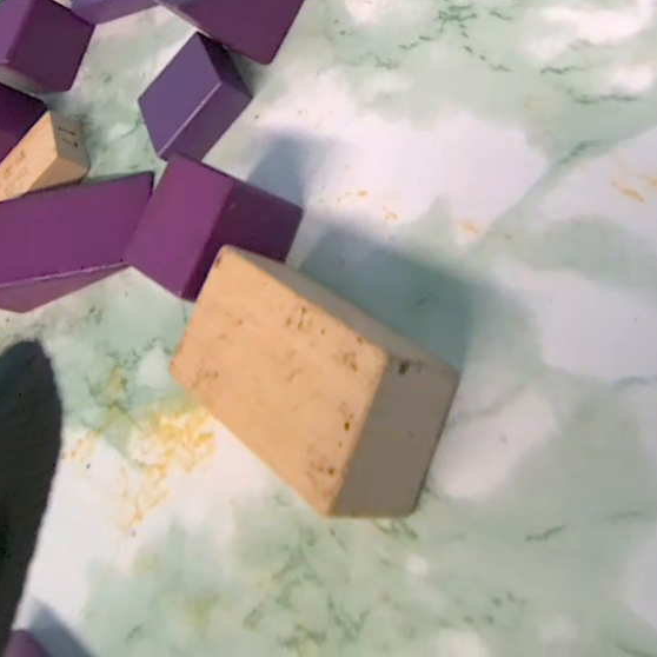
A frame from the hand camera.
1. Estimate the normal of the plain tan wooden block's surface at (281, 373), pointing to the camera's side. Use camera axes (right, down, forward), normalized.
(-0.61, -0.18, -0.77)
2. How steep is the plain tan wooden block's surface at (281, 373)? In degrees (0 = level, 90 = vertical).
0 deg
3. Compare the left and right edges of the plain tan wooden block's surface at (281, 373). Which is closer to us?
The right edge
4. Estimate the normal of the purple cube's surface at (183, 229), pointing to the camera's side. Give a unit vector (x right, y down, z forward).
(-0.58, -0.16, -0.80)
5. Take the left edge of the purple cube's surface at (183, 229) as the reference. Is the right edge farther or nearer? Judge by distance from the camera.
Nearer
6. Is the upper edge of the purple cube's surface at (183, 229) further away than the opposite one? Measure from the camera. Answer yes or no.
Yes
